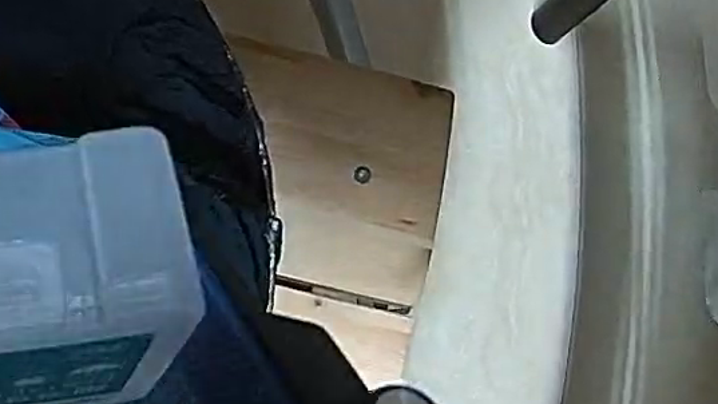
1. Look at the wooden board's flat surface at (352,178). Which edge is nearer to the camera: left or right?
left
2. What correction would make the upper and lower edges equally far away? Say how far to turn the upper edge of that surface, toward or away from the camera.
turn it 12° toward the camera
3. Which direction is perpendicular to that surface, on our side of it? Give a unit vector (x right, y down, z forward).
[0.34, -0.16, -0.93]
